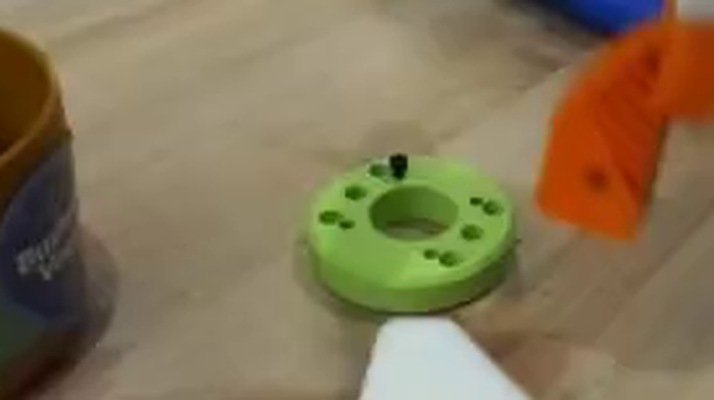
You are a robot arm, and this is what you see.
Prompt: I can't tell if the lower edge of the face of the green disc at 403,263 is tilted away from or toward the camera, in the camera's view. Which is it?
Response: toward

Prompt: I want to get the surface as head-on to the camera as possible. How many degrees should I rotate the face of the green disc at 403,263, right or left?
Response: turn it 3 degrees right

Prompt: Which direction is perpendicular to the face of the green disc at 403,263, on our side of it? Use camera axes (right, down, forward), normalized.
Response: (-0.06, -0.78, -0.62)

